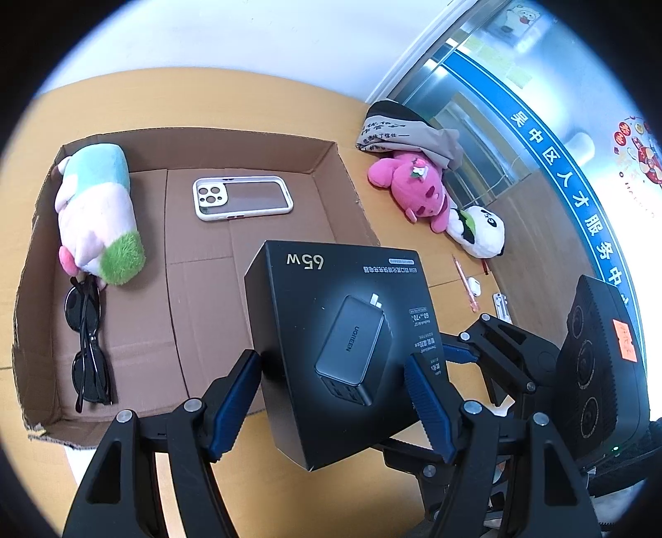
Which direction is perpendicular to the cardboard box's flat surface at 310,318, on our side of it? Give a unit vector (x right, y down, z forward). (0.45, -0.30, -0.84)
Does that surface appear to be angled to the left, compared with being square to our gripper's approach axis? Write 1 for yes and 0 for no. 0
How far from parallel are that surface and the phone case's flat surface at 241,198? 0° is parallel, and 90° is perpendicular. 9°
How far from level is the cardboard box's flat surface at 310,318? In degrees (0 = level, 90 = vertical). 9°
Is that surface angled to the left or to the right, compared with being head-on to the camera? right
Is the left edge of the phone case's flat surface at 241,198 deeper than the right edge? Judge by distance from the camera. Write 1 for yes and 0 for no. 0
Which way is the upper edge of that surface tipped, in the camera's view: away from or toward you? away
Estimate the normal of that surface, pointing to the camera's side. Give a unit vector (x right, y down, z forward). (0.49, -0.43, -0.76)
